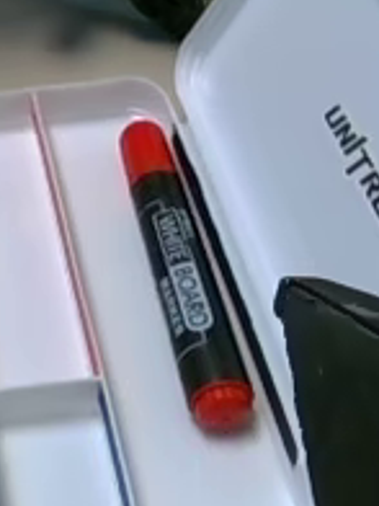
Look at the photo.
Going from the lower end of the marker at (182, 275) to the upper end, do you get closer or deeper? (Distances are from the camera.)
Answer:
Deeper
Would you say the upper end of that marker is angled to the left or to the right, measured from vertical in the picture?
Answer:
Left
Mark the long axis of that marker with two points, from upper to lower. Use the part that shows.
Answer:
(135, 122) and (230, 431)
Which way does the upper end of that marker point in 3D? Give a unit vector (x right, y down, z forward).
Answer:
x=-0.23, y=-0.73, z=0.64
